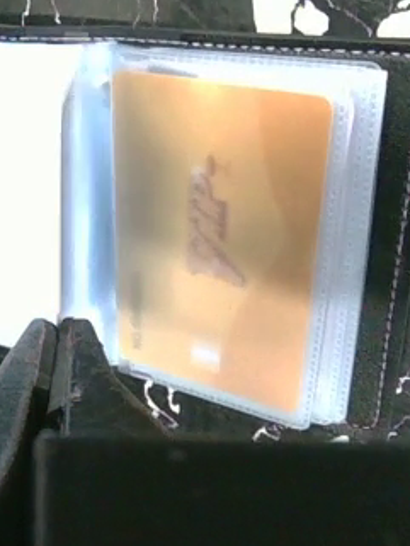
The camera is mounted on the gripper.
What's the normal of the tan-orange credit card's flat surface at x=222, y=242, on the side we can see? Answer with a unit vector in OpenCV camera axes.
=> (-0.31, 0.43, -0.85)
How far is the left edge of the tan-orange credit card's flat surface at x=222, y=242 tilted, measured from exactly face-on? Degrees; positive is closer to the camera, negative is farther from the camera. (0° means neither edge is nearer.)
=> -18
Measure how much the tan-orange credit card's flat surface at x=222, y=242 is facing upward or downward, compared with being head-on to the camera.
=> 24° downward
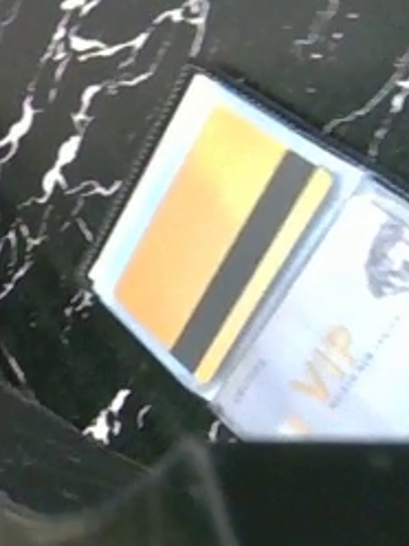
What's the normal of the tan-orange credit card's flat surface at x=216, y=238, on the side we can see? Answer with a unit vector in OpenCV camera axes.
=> (-0.62, -0.05, -0.78)
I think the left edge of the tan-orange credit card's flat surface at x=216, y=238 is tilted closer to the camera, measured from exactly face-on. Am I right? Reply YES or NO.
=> NO
